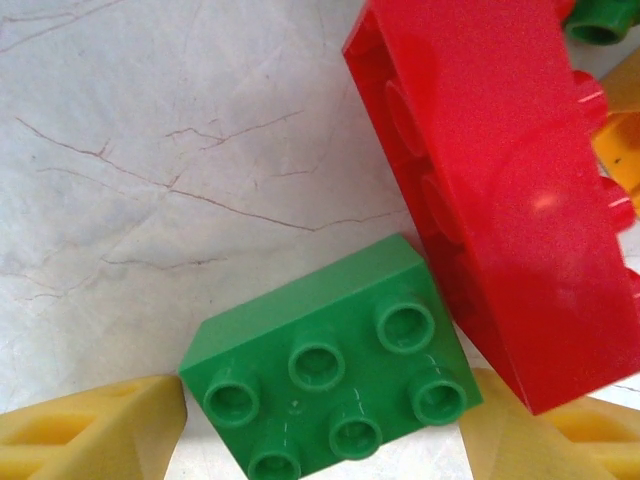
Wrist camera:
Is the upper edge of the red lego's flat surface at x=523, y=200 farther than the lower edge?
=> no
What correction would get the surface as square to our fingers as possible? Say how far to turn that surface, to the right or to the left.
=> 0°
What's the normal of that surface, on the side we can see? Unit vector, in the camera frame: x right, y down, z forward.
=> x=0.02, y=0.28, z=-0.96
